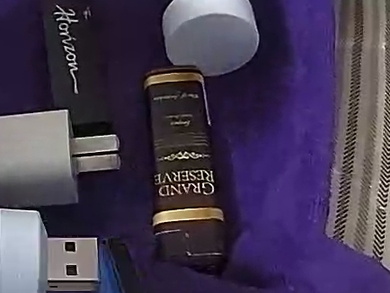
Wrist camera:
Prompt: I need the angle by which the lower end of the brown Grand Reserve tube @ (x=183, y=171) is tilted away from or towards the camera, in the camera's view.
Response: 30° towards the camera

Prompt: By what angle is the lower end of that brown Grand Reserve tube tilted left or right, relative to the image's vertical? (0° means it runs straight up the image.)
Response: 6° right

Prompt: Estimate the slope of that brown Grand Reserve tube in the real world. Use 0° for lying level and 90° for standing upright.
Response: 1°

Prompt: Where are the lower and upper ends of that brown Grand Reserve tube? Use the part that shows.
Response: (x=193, y=275) and (x=170, y=67)

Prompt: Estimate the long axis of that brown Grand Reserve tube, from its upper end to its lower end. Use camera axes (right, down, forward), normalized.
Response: x=0.12, y=0.85, z=-0.51

